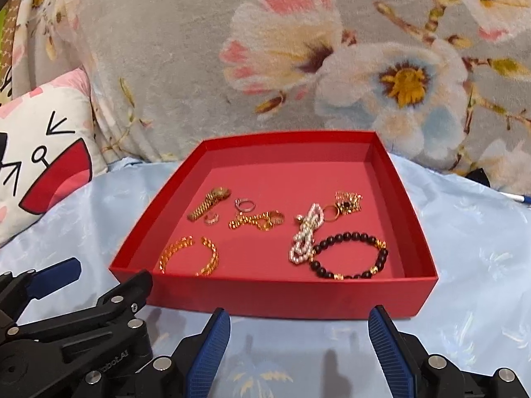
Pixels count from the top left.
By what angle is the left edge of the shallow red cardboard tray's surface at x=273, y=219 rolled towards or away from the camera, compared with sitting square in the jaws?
Away by 4°

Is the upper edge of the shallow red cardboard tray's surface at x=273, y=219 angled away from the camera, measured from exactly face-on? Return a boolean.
True

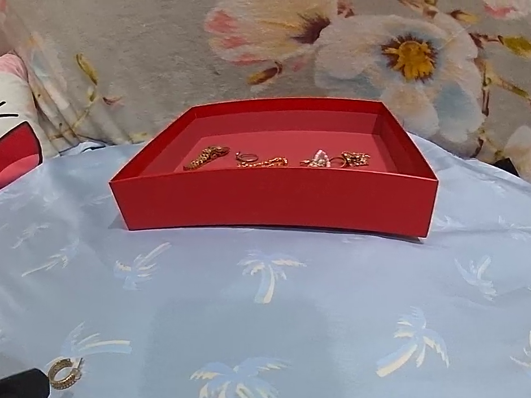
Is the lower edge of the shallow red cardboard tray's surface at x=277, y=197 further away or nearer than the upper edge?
Further away

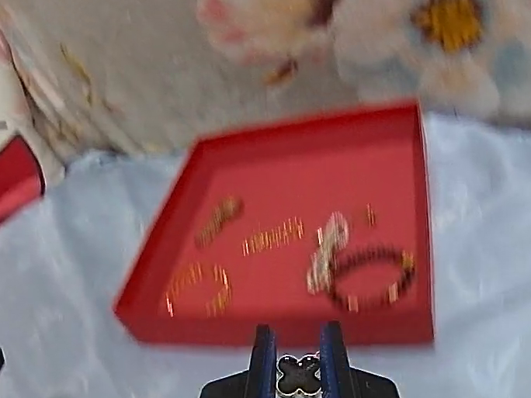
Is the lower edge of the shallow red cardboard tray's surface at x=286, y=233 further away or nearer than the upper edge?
Nearer

